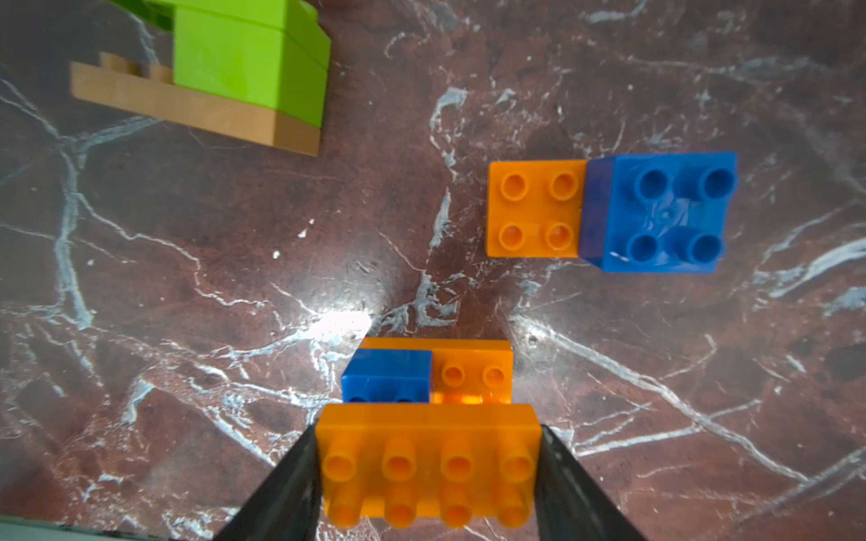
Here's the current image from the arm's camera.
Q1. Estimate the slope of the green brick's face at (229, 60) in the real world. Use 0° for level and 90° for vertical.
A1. 1 degree.

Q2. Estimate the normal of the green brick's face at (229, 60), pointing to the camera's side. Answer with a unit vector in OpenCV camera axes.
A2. [-0.06, 0.24, -0.97]

